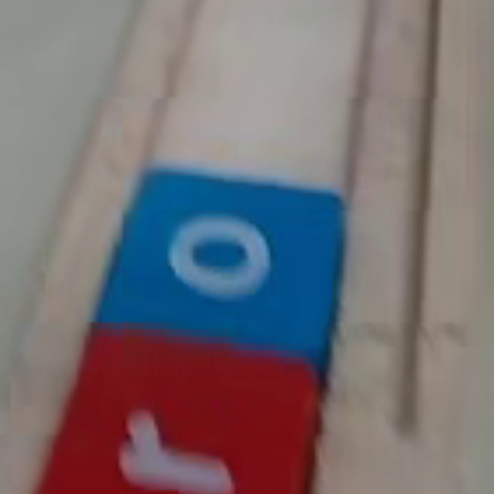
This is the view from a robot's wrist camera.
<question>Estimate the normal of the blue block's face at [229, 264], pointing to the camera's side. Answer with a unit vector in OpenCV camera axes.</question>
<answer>[0.00, -0.67, -0.75]</answer>
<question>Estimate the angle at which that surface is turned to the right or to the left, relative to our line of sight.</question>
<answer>0°.</answer>
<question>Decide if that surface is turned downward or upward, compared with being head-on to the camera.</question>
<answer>Up.</answer>
